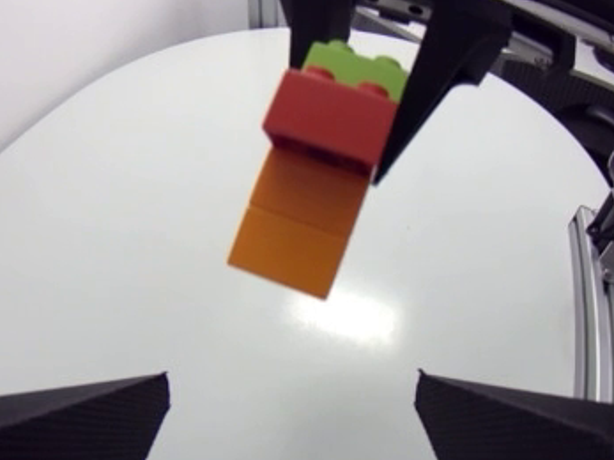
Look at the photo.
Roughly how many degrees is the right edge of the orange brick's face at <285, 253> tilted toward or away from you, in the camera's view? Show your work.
Normal (right, down, forward): [-0.11, -0.02, -0.99]
Result: Toward me by 9°

